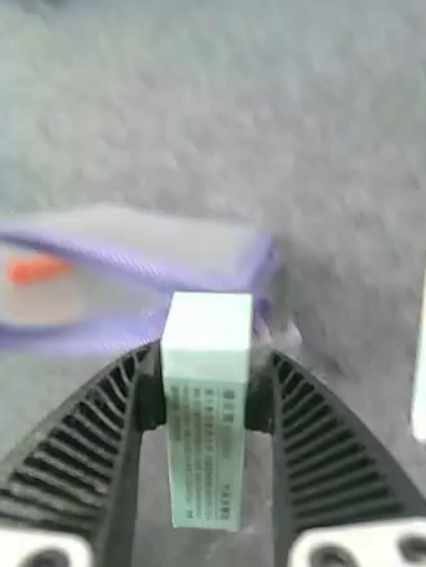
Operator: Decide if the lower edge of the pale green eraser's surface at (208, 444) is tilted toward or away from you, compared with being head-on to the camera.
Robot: Away
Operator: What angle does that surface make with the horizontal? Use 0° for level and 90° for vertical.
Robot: 58°
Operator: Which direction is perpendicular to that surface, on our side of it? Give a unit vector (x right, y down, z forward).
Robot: x=-0.09, y=0.56, z=-0.82
